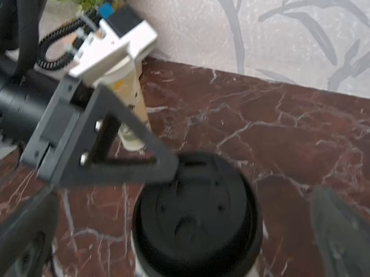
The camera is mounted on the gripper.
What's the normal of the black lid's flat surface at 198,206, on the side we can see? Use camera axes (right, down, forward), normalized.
(-0.22, -0.64, -0.74)

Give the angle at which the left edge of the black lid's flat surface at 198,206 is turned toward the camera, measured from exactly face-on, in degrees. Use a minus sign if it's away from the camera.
-12

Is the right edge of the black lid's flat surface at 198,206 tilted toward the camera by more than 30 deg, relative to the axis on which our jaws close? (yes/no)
no

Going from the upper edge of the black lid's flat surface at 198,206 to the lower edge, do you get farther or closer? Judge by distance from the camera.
closer

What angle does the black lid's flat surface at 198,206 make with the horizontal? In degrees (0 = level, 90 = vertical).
6 deg

